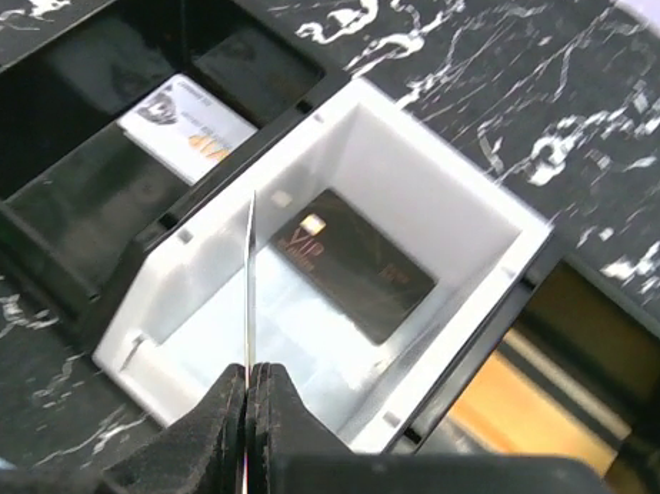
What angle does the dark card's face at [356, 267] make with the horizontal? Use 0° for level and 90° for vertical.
3°
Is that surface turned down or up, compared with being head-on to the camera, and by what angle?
up by 23°
